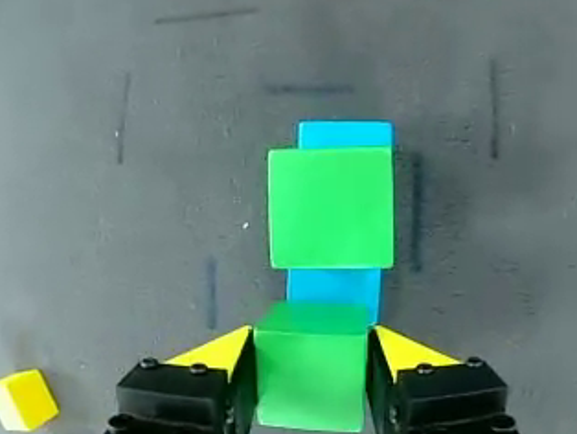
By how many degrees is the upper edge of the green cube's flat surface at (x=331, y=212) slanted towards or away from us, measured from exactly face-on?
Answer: Towards by 3 degrees
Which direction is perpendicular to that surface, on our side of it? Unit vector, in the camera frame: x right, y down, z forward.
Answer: x=-0.18, y=0.07, z=-0.98
